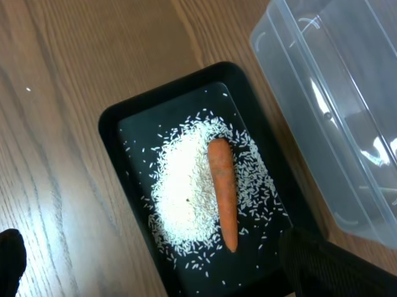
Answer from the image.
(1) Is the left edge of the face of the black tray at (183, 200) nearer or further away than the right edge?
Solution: Nearer.
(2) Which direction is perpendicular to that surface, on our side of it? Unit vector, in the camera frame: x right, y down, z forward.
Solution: (0.21, -0.12, -0.97)
